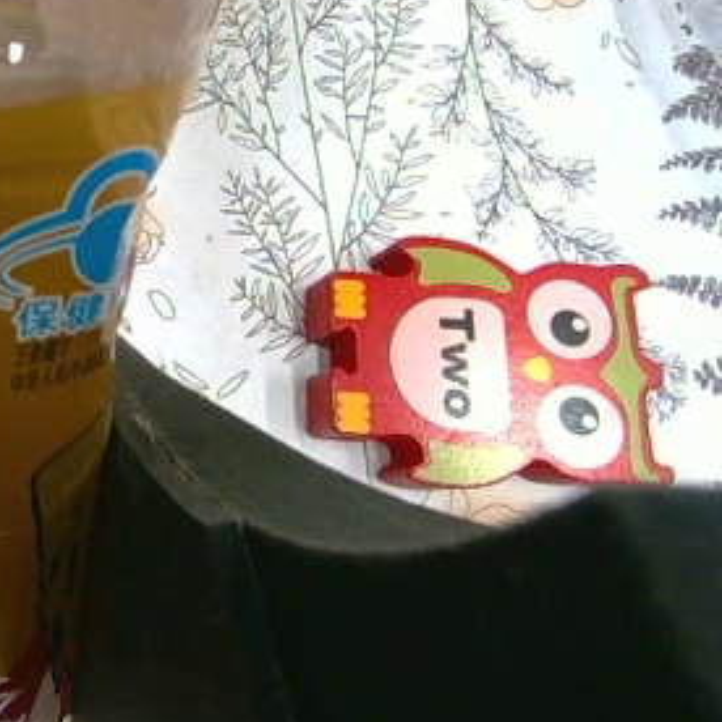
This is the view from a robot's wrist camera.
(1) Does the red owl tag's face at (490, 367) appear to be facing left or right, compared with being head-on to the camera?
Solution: Right.
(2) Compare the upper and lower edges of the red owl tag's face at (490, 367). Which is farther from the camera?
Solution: Upper.
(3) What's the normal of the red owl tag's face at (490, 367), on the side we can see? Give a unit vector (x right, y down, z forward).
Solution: x=0.34, y=-0.15, z=-0.93
